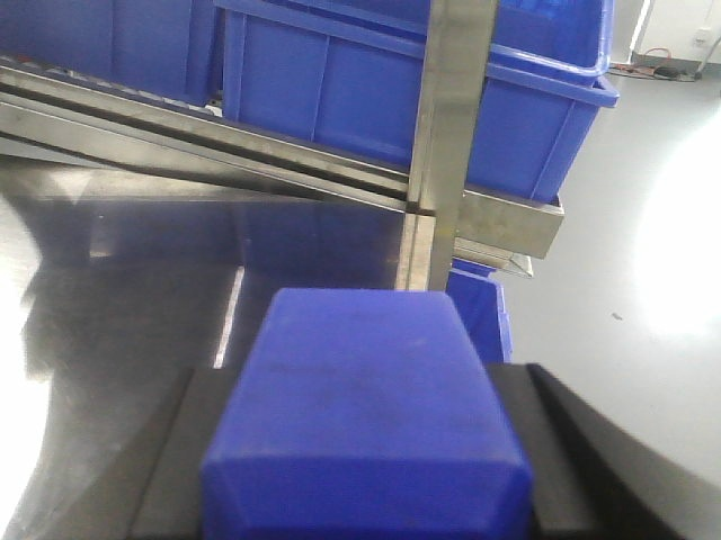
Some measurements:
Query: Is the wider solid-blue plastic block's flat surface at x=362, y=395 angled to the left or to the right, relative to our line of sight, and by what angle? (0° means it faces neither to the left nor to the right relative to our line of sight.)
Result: Left by 1 deg.
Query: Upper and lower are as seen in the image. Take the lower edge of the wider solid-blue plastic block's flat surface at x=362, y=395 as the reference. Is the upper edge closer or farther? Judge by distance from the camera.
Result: Farther.
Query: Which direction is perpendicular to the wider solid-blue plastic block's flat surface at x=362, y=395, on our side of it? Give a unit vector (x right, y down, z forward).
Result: x=-0.01, y=-0.93, z=-0.37
